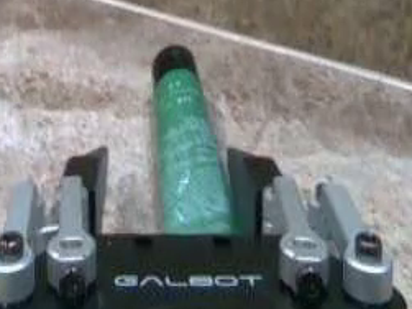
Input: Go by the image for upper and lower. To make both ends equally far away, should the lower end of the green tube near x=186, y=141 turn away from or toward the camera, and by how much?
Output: turn it away from the camera by 54°
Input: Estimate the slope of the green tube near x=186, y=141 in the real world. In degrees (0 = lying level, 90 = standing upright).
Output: 62°
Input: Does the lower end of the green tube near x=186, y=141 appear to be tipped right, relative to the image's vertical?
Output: yes
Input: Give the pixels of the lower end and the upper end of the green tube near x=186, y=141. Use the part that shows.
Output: x=201, y=242 and x=172, y=46
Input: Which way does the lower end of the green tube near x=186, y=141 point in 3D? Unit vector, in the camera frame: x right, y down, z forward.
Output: x=0.15, y=0.61, z=-0.78
